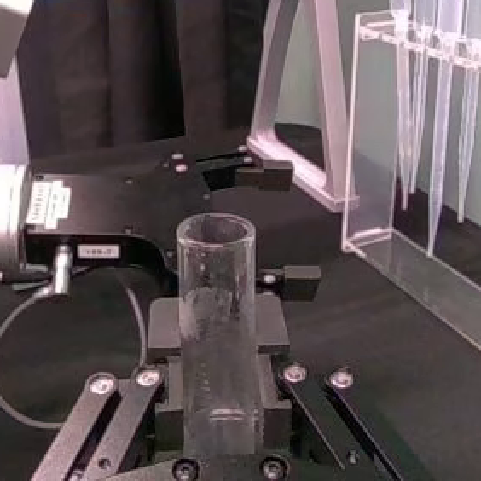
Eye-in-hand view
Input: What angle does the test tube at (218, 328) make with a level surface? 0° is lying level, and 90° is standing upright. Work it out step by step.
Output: Ends: upper (214, 213); lower (222, 456)
Axis, lower to upper (right, down, forward): x=-0.02, y=-0.99, z=-0.14
Up: x=0.01, y=-0.86, z=-0.51
Result: 67 degrees
